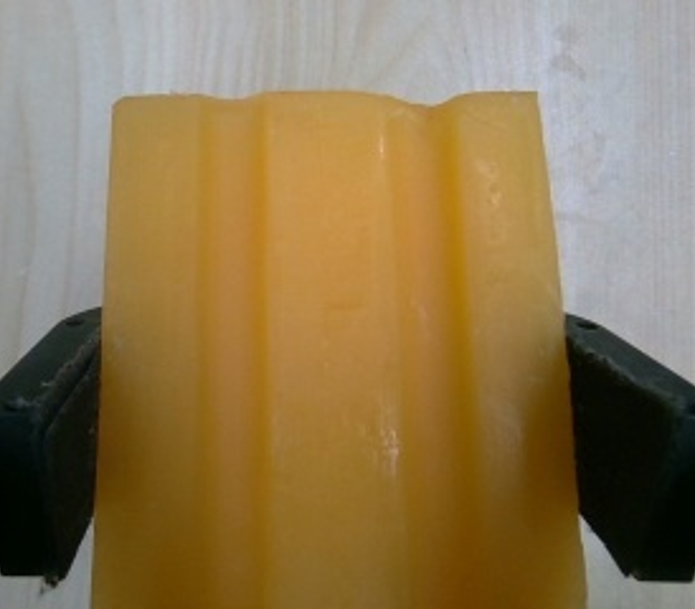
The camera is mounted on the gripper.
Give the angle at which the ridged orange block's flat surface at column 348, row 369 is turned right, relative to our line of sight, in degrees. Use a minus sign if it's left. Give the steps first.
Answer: Normal (right, down, forward): (0.13, -0.12, -0.98)
Result: 8
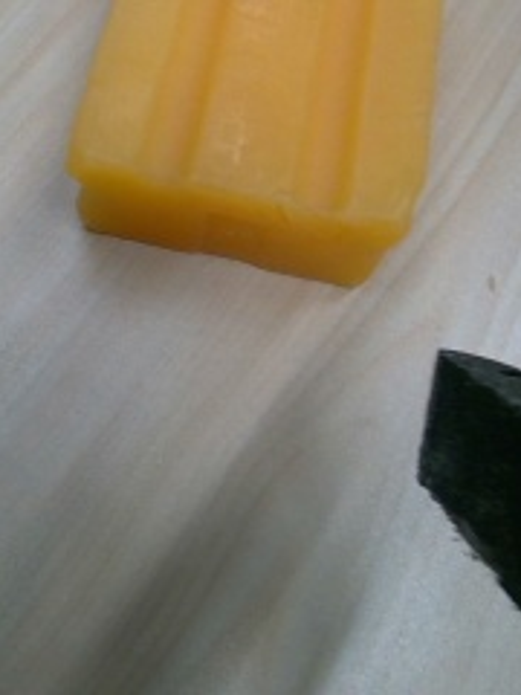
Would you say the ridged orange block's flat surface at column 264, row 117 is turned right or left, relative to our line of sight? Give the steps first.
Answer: Normal (right, down, forward): (0.18, -0.27, -0.95)
Result: right
